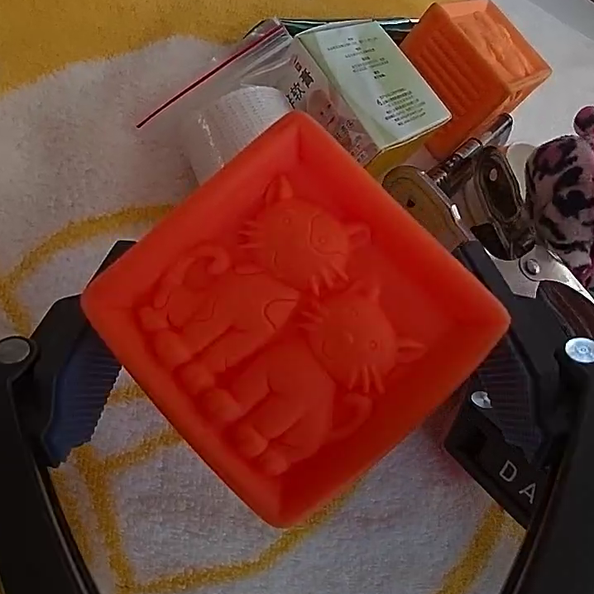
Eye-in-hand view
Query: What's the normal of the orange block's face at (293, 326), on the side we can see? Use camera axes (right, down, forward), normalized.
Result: [-0.05, -0.08, -1.00]
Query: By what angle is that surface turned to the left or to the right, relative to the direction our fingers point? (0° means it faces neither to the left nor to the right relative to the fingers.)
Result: to the left by 5 degrees
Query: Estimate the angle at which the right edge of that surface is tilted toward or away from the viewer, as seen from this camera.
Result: toward the viewer by 3 degrees
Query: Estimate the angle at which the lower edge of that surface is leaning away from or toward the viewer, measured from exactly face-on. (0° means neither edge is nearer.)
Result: toward the viewer by 1 degree
